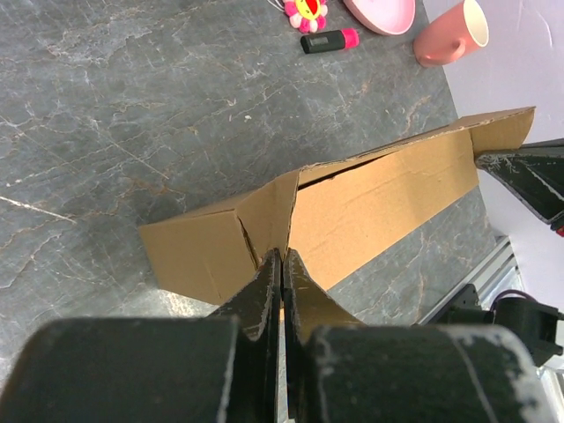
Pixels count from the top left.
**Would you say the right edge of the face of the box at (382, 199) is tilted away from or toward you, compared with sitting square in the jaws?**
away

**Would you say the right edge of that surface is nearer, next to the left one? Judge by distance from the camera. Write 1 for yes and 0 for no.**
0

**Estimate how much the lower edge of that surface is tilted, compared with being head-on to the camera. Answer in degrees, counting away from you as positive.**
-3

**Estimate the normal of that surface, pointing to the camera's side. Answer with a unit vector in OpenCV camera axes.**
[0.62, -0.01, -0.78]

